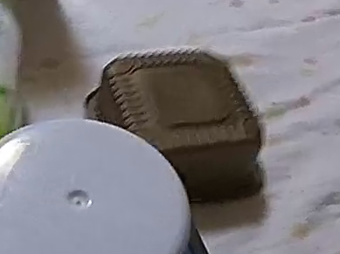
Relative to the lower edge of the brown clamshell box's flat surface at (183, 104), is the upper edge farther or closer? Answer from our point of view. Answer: farther
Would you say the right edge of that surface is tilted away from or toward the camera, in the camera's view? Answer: away
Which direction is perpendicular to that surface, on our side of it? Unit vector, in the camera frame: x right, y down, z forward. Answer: x=0.19, y=-0.66, z=-0.73
